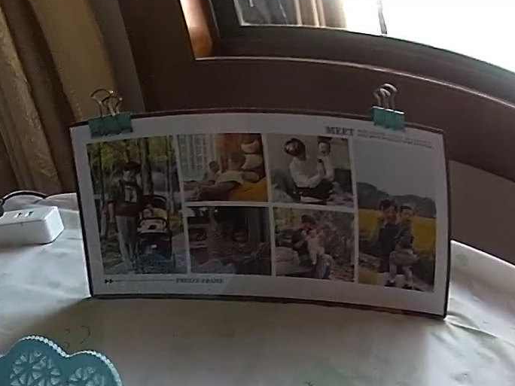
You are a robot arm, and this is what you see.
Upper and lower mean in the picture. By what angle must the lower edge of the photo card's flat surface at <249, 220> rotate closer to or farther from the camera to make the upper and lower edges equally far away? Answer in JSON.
{"turn": "closer", "degrees": 3}
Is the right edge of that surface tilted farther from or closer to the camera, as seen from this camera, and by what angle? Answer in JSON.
{"direction": "farther", "degrees": 1}
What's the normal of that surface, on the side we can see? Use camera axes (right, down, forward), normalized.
x=0.03, y=-0.01, z=-1.00
